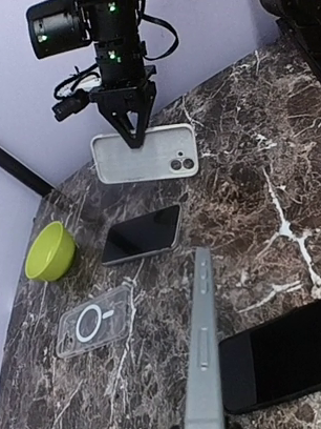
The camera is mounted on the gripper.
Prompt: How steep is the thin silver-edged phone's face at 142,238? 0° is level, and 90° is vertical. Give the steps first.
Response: Normal (right, down, forward): (-0.63, -0.51, -0.59)
Up: (-0.64, -0.52, -0.56)
Result: 2°.

